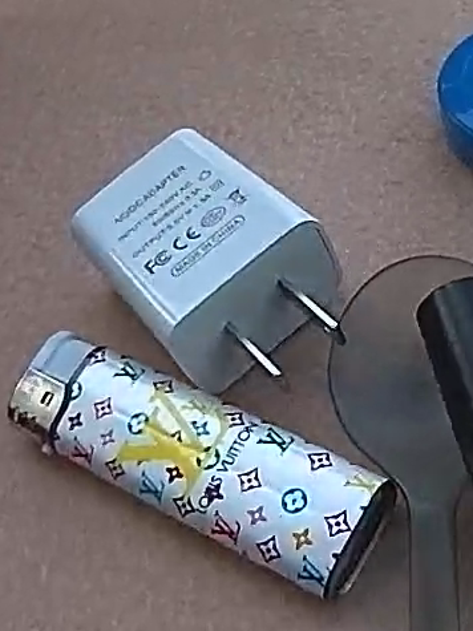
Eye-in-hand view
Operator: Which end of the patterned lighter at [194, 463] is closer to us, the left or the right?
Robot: the right end
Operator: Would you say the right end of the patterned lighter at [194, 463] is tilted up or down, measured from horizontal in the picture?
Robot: down
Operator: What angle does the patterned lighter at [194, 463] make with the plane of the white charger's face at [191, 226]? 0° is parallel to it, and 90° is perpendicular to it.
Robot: 1°
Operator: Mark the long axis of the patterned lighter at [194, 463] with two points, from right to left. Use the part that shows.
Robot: [365, 558] and [26, 368]
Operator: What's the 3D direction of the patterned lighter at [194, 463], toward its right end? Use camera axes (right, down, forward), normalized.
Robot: x=0.76, y=0.34, z=-0.55
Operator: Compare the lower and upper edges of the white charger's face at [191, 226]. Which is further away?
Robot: the upper edge
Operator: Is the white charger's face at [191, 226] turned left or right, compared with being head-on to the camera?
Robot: left
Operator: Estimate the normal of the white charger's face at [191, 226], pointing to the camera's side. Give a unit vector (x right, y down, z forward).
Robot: x=-0.36, y=-0.52, z=-0.77
